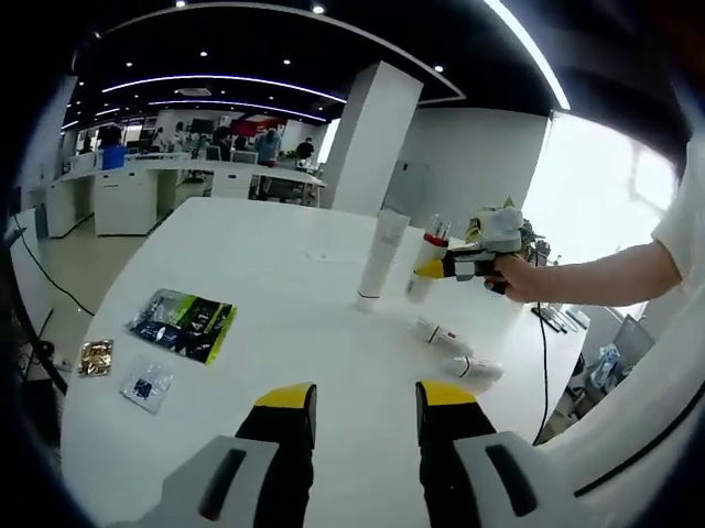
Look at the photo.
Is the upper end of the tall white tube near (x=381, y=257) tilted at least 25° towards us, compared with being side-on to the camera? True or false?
false

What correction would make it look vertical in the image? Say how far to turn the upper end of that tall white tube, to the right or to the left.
turn it 19° to the left

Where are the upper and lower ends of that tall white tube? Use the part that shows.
(x=396, y=212) and (x=365, y=302)

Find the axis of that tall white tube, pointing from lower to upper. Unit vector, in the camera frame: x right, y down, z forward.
[0.28, -0.91, -0.31]

